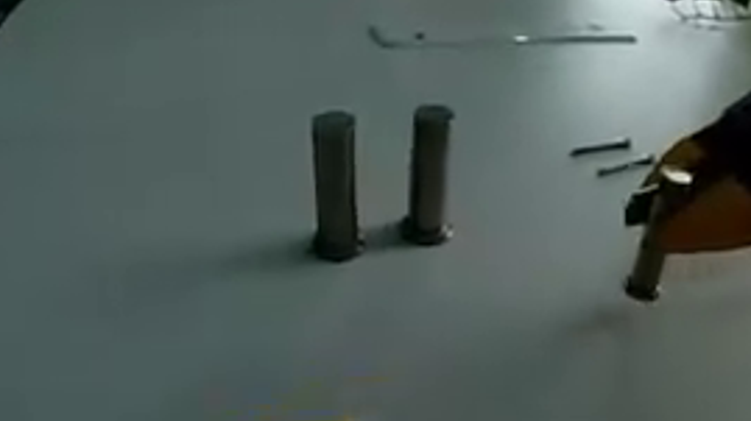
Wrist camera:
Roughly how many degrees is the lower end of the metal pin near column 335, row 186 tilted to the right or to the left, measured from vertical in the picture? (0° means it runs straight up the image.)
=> 2° to the right.
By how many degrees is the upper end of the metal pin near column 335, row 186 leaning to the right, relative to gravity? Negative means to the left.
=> 0
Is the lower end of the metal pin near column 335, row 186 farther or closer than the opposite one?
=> Farther.
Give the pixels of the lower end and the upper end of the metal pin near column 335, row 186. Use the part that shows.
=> column 338, row 260 and column 334, row 112
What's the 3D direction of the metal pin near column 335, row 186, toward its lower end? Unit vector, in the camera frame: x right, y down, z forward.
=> x=0.00, y=0.83, z=0.56
